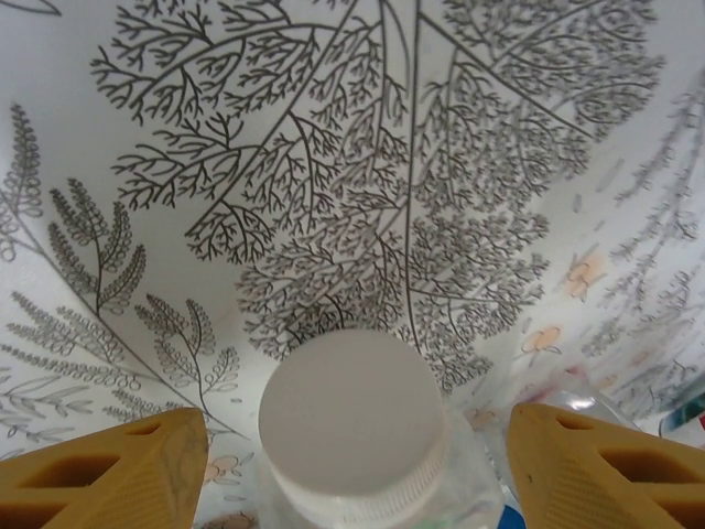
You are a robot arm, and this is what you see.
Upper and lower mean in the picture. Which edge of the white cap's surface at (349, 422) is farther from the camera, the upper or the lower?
the upper edge
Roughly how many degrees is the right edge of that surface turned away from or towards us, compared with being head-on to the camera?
towards us by 9 degrees
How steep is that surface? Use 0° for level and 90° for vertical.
87 degrees
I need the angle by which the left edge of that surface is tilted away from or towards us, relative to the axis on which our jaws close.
away from us by 7 degrees
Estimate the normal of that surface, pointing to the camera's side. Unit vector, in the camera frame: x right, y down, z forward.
[-0.14, -0.68, -0.72]
